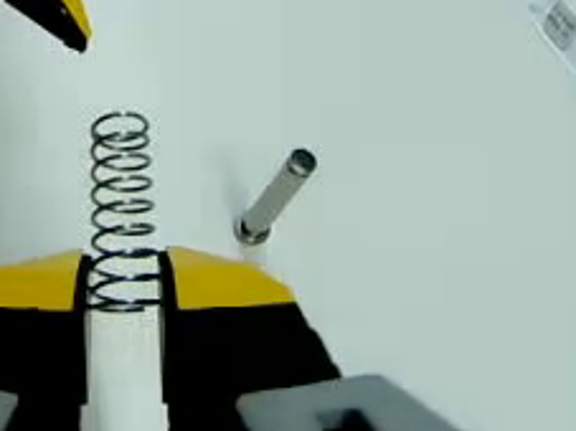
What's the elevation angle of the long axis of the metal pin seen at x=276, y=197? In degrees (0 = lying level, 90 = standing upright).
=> 89°.
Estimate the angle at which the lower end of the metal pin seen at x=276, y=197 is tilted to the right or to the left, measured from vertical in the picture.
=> 38° left.
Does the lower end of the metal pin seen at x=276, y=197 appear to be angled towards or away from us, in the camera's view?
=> Away.
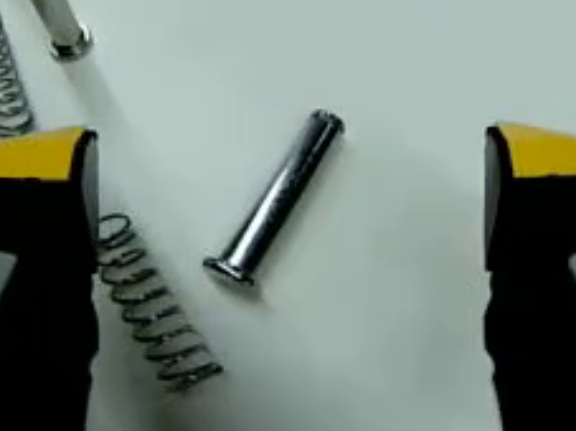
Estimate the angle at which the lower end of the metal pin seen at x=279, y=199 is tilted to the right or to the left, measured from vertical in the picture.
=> 32° left.
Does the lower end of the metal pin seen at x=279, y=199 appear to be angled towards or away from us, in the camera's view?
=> Towards.
